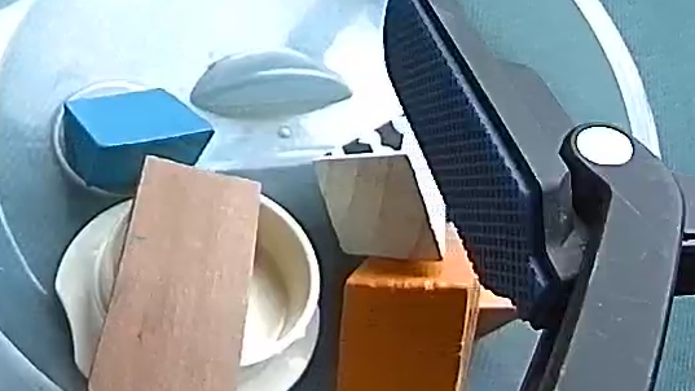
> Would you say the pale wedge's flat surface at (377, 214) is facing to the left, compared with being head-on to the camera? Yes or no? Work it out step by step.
Normal (right, down, forward): (-0.68, 0.37, -0.63)
Result: Yes
